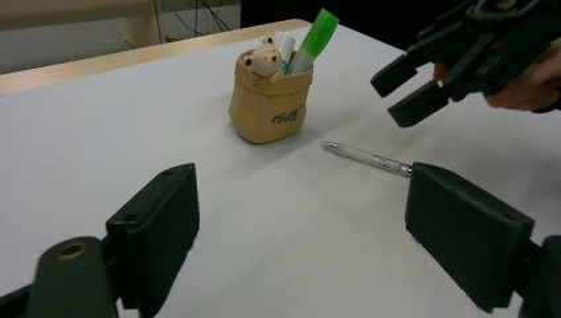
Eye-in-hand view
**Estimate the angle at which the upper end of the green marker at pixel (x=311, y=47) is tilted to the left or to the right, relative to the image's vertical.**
34° right

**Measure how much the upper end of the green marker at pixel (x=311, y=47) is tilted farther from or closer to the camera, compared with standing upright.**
14° farther

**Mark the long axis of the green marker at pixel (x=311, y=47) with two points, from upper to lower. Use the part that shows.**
(x=332, y=14) and (x=291, y=76)

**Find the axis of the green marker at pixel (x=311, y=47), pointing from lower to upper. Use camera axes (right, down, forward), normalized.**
[0.54, -0.71, -0.44]

